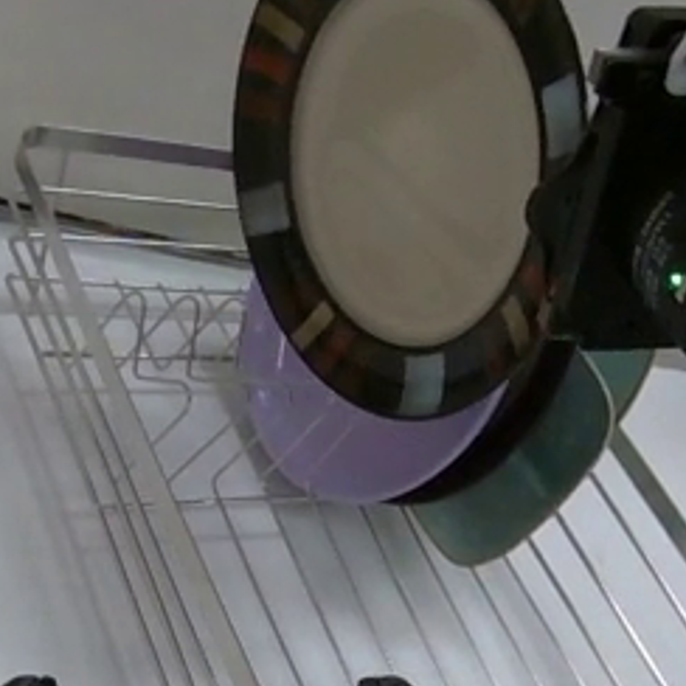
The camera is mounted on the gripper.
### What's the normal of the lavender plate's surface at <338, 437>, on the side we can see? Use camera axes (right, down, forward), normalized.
[-0.68, -0.11, -0.72]

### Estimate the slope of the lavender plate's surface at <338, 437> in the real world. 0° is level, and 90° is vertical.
80 degrees

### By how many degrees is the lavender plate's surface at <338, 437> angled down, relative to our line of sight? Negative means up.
-4

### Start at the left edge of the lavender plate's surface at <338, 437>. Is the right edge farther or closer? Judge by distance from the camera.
closer

